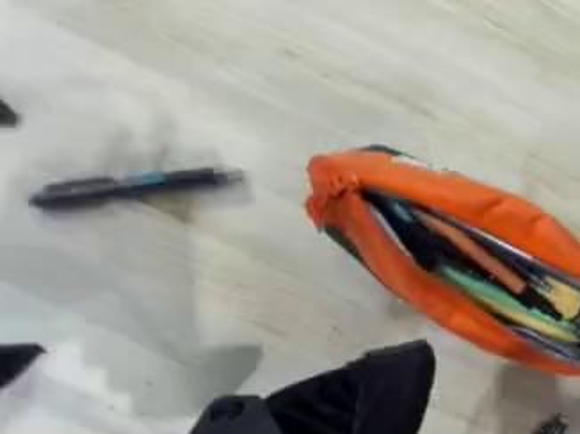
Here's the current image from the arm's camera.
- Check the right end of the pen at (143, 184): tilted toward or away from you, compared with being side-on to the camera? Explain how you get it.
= Ends: right (242, 172); left (29, 198)
Axis, left to right (right, down, forward): [0.94, -0.16, -0.30]
Result: toward me
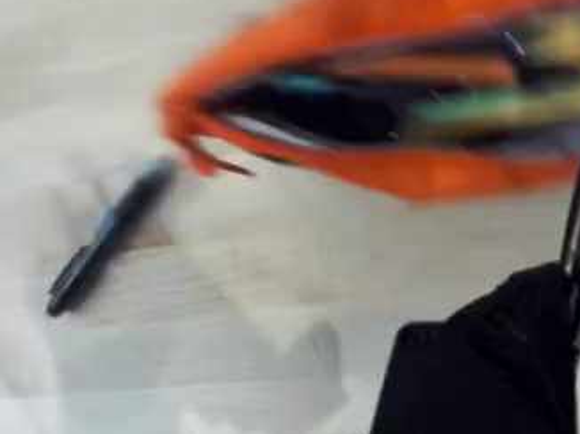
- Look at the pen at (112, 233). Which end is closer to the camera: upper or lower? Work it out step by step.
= Ends: lower (49, 315); upper (169, 158)
Axis, upper to lower (right, down, forward): [-0.54, 0.67, 0.51]
Result: the upper end
